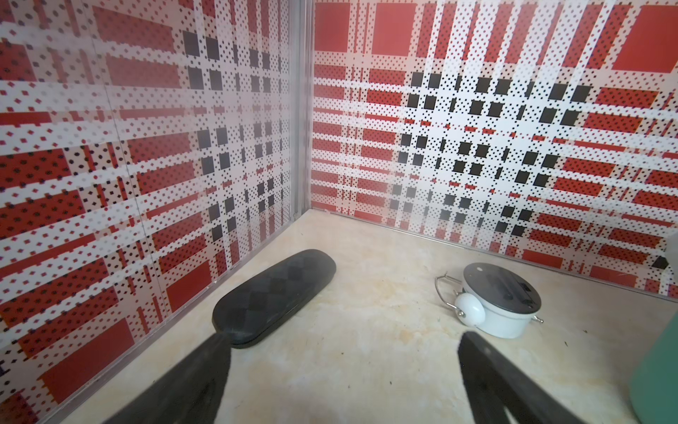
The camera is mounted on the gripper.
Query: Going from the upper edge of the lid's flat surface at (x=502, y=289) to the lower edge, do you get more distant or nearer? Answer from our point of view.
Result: Nearer.
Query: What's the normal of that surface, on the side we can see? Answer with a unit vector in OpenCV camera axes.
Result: x=0.07, y=-0.89, z=-0.45
